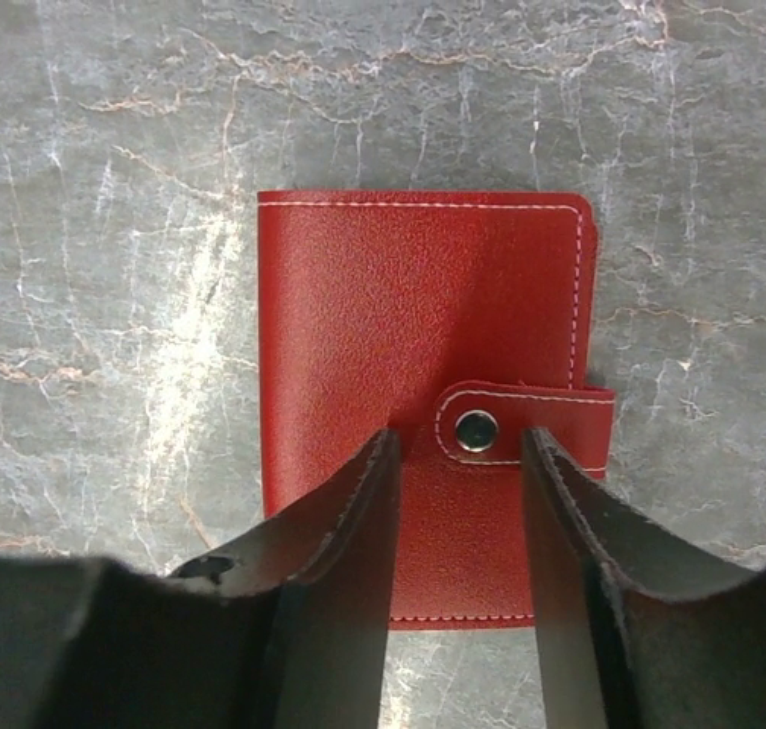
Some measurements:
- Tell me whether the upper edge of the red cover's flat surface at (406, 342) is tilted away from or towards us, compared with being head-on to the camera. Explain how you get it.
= Normal (right, down, forward): [-0.09, 0.19, -0.98]
Result: Towards.
